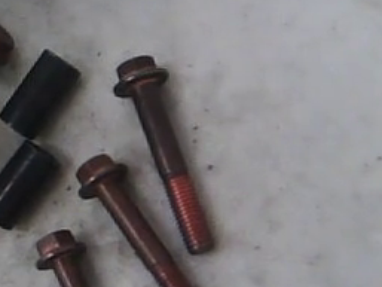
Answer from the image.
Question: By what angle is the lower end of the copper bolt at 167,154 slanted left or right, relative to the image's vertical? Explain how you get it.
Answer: Ends: lower 204,252; upper 132,58
Result: 20° right

